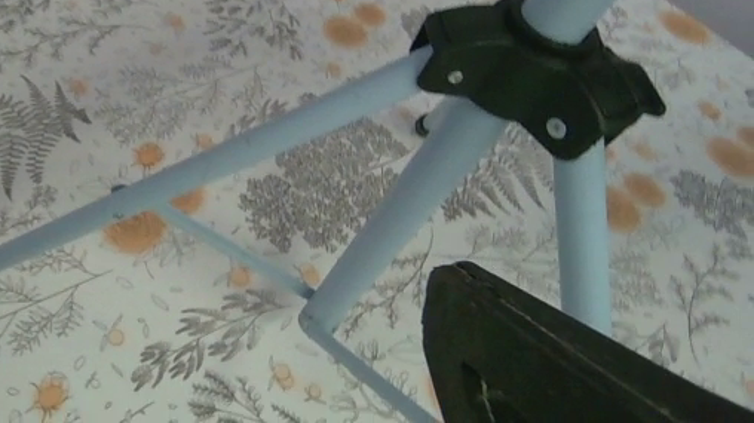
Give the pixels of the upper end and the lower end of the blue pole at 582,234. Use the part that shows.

577,142 and 587,331

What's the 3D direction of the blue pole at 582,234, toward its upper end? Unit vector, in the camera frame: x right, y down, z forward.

x=-0.10, y=-0.83, z=-0.54

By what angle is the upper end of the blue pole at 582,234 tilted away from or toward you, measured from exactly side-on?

35° toward me

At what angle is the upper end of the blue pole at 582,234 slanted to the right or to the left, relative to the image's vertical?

3° to the left

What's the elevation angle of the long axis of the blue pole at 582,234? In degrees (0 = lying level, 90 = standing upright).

54°

